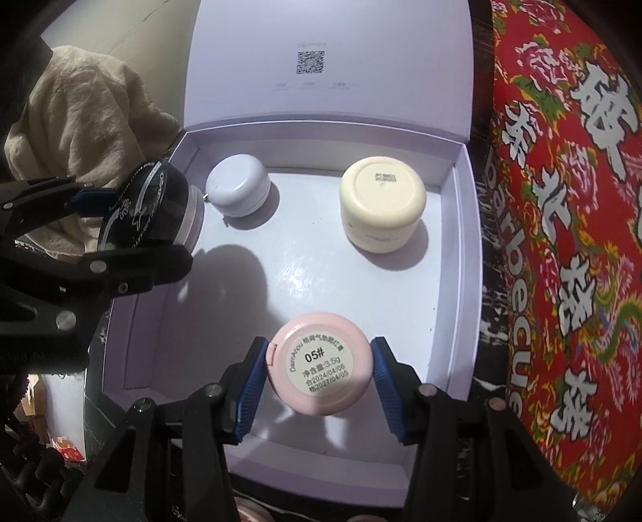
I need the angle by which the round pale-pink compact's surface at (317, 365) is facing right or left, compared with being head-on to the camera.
Left by 1 degree.
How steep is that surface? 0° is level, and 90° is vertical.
6 degrees.
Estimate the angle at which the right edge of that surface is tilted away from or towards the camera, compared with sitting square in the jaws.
0 degrees.
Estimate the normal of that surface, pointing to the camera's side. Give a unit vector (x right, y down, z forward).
x=0.00, y=-0.34, z=-0.94
